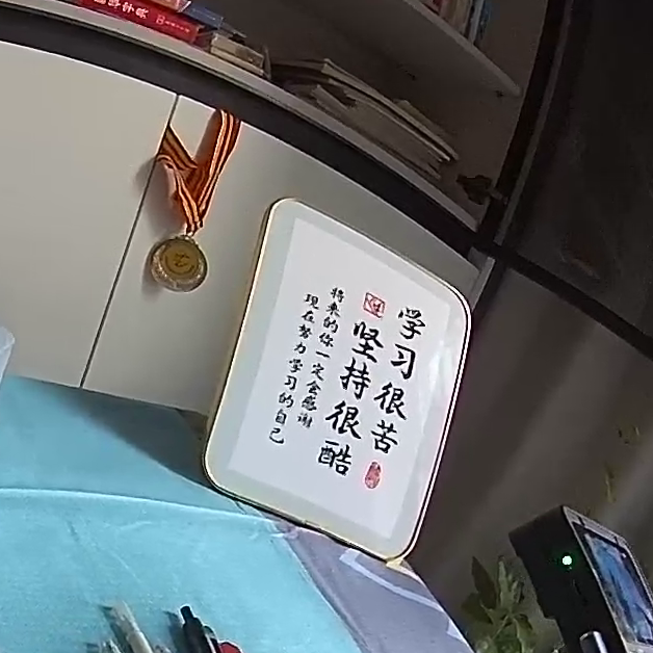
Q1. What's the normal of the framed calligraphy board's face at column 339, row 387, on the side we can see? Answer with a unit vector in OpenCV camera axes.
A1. x=0.46, y=-0.17, z=-0.87

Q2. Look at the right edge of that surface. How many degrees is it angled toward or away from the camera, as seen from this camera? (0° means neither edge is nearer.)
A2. Away by 29 degrees

